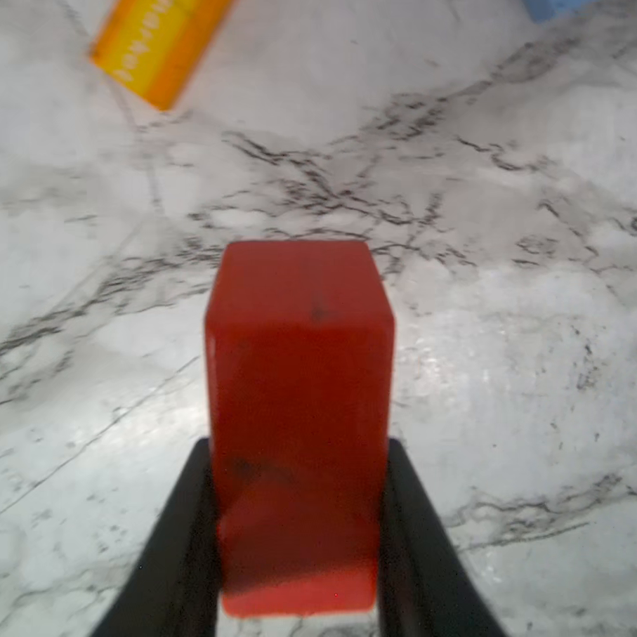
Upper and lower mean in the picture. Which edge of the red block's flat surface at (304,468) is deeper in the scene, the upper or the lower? the lower edge
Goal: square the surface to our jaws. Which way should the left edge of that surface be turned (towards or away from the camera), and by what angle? turn it towards the camera by 1°
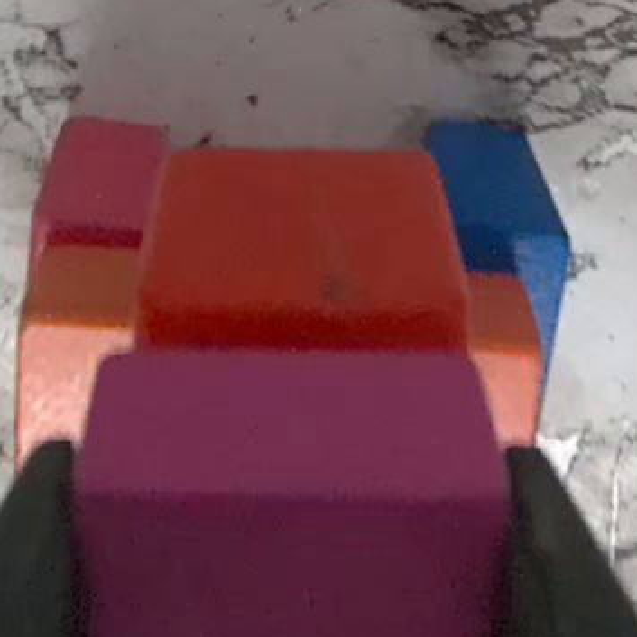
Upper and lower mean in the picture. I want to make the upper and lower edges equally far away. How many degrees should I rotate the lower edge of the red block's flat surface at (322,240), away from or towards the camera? turn it away from the camera by 57°
